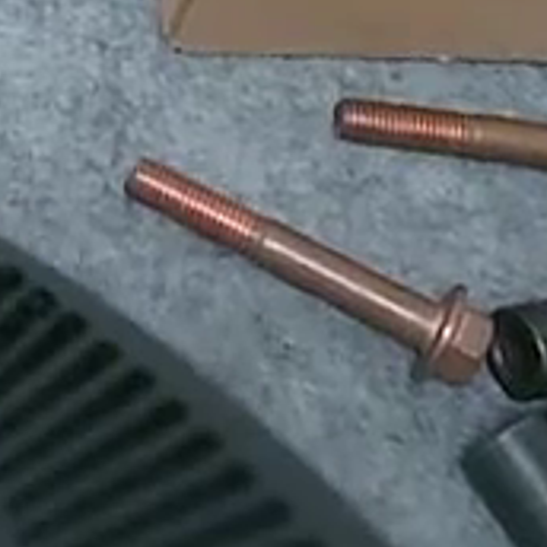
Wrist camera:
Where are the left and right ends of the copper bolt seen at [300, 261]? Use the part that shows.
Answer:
[130, 173] and [485, 356]
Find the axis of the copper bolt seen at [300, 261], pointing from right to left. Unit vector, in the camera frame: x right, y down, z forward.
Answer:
x=-0.89, y=-0.45, z=-0.01
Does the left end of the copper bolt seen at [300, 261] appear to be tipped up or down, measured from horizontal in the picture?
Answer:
up
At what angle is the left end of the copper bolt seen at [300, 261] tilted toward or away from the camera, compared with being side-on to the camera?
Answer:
1° toward the camera
